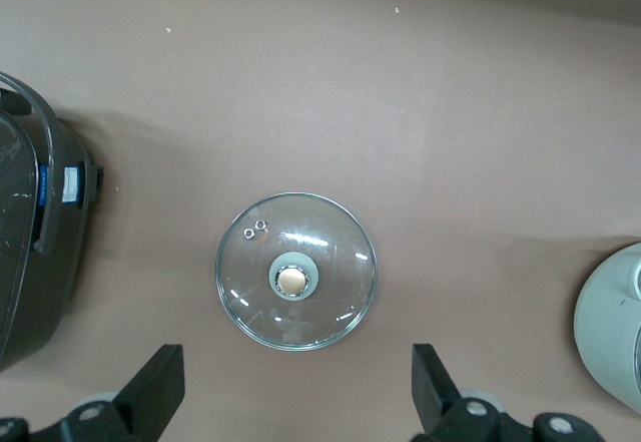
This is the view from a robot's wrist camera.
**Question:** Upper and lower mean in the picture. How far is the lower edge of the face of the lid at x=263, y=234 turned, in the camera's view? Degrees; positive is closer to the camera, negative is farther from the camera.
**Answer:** -7

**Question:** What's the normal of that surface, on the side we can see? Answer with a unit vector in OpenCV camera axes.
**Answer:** [-0.01, 0.09, -1.00]

